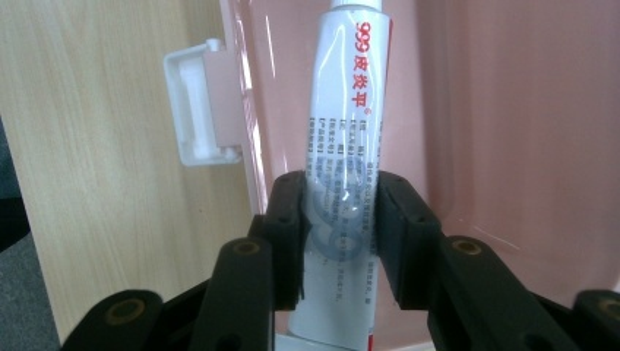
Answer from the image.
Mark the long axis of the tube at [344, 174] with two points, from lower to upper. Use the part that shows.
[339, 347] and [349, 0]
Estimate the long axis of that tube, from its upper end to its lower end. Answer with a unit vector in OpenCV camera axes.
[-0.01, 0.99, 0.16]
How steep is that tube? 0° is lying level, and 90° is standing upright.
1°
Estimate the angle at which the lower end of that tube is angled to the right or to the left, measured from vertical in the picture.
Left by 2°
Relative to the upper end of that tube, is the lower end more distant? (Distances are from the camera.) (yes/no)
Yes
